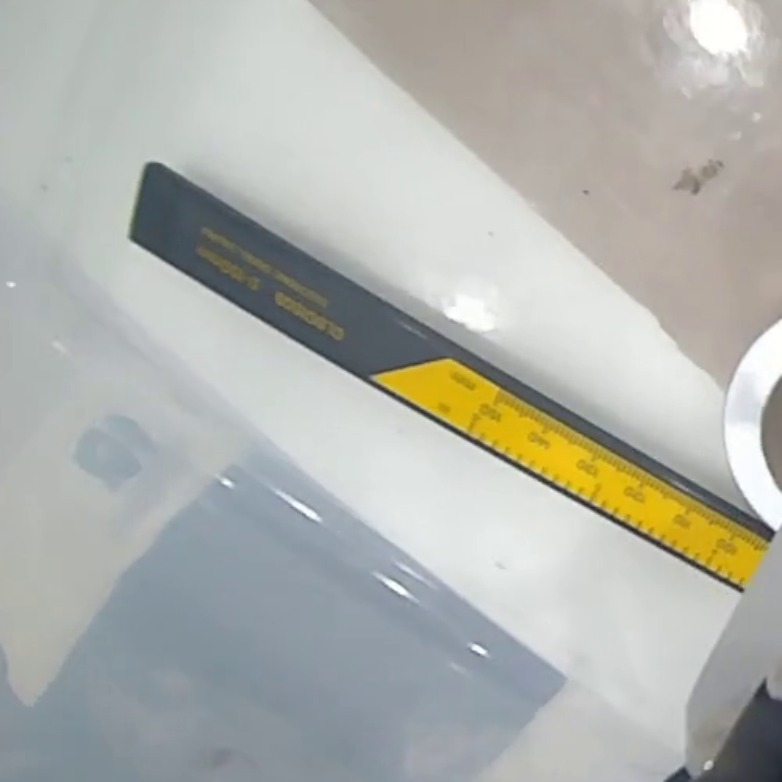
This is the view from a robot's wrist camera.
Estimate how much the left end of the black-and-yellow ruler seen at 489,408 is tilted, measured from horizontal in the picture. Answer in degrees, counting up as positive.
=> 31
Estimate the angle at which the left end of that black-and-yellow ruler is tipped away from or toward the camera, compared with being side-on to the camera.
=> 20 deg away from the camera
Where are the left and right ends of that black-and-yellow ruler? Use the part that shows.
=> 130,186 and 758,565
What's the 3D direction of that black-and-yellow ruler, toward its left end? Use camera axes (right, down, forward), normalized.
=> x=-0.76, y=-0.52, z=0.38
